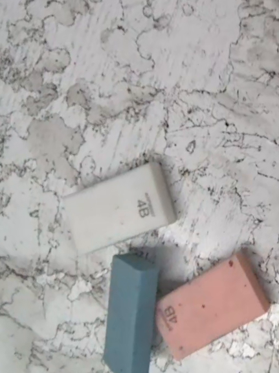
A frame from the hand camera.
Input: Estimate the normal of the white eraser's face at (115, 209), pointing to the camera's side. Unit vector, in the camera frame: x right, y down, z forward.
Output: x=-0.54, y=0.00, z=-0.84
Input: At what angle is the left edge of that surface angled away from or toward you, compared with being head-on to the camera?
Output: Away by 35 degrees
